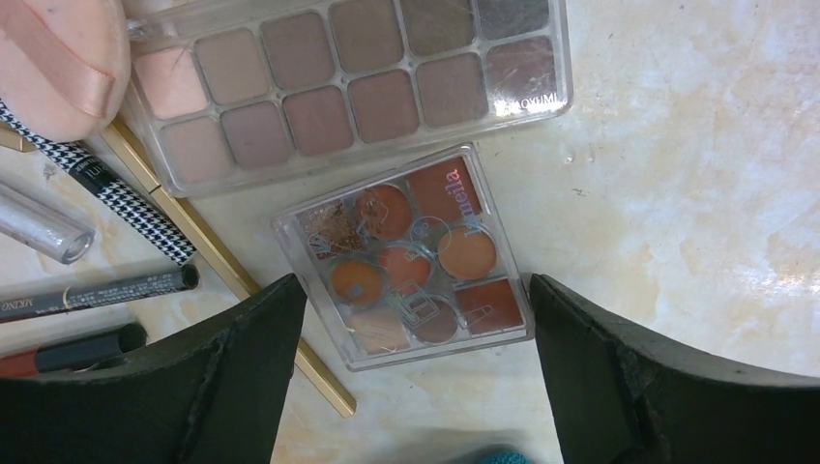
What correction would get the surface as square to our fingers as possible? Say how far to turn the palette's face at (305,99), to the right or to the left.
turn it to the right by 5°
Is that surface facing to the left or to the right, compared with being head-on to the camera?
to the left
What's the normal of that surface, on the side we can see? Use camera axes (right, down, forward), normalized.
x=-0.08, y=0.34, z=-0.94
